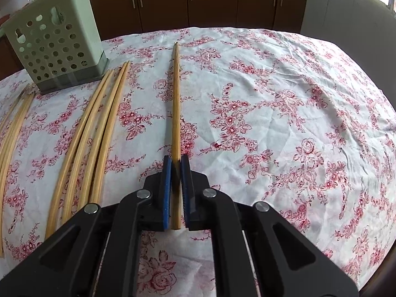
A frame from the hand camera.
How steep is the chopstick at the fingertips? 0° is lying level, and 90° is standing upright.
0 degrees
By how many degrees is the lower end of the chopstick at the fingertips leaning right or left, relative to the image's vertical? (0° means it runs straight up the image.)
0 degrees
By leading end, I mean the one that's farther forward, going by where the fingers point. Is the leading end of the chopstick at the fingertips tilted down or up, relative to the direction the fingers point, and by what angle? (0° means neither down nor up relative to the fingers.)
Up by 34 degrees
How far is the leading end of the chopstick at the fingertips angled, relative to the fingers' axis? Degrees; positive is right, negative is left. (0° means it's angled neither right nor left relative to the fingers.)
0
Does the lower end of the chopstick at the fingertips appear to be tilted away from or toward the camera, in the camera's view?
Toward the camera
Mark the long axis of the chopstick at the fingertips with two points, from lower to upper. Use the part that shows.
column 176, row 229 and column 176, row 42
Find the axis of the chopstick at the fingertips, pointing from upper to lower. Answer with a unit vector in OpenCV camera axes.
[0.07, 0.86, -0.50]
